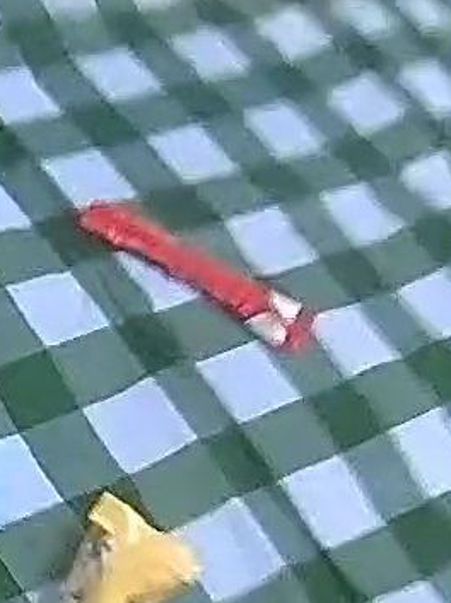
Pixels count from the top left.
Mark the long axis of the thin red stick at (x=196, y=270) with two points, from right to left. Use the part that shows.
(x=309, y=340) and (x=81, y=204)
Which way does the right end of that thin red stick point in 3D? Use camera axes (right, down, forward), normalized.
x=0.87, y=0.49, z=-0.10
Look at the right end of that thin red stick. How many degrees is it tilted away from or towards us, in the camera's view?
7 degrees towards
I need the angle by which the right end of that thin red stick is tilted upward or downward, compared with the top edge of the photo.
31 degrees down
